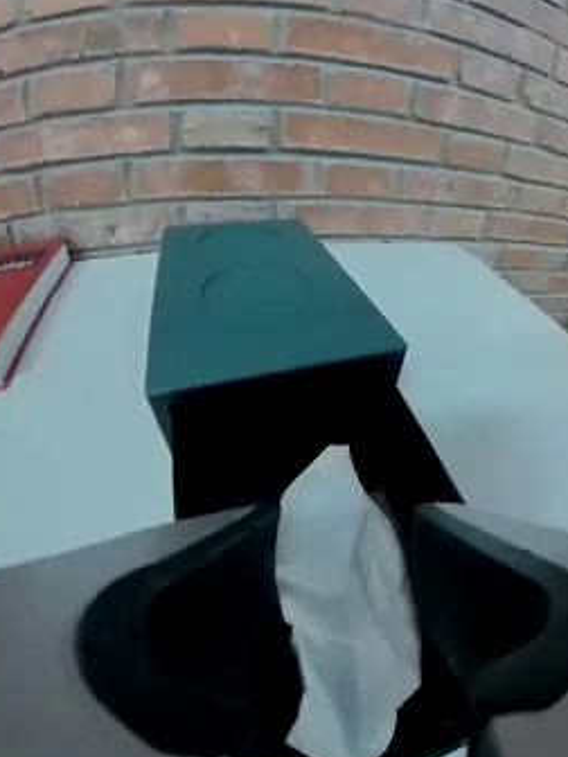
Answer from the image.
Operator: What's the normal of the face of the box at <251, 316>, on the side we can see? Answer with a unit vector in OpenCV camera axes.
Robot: [0.01, -0.70, -0.71]
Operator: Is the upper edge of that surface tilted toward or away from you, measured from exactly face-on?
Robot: Away from me
